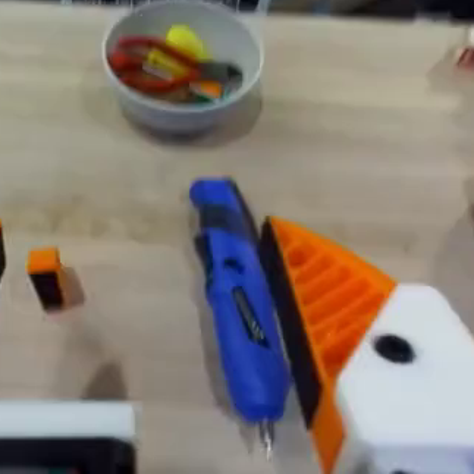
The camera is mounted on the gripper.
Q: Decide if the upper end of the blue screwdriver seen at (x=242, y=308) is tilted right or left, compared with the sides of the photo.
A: Left.
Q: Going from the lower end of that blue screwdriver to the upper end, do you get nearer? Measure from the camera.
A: Nope.
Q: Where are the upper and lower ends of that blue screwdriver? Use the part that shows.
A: (x=214, y=176) and (x=273, y=456)
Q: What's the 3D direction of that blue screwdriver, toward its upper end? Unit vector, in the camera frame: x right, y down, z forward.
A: (-0.18, -0.88, 0.45)
